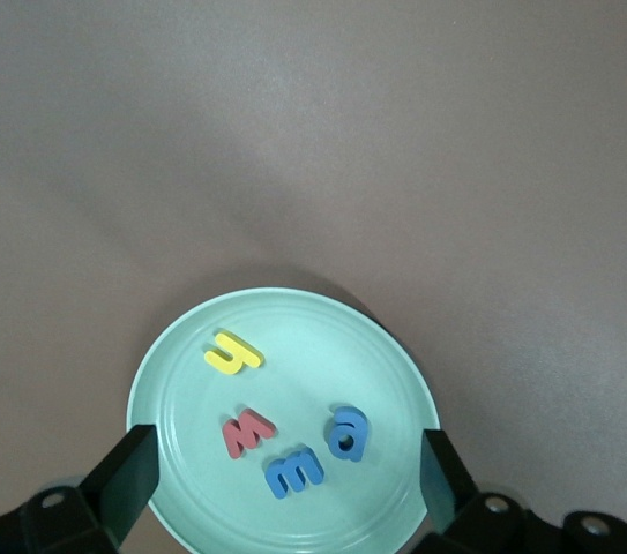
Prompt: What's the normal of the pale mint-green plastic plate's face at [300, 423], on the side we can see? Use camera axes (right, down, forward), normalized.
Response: [-0.13, 0.12, -0.98]

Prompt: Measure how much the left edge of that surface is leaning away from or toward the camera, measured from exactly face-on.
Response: 10° away

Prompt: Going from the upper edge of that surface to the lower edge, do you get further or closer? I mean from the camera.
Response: Further

